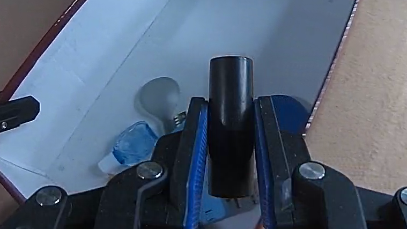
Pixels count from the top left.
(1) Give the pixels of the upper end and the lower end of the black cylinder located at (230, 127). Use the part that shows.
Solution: (231, 55) and (230, 198)
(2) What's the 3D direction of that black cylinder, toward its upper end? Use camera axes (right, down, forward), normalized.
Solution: x=0.02, y=-1.00, z=0.02
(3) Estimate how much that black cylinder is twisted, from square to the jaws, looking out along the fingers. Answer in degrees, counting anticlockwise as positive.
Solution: 0
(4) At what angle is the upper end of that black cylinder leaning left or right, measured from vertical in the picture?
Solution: 0 deg
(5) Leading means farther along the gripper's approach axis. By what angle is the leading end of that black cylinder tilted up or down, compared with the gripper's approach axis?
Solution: up by 58 deg
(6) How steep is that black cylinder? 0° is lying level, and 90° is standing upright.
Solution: 20 deg
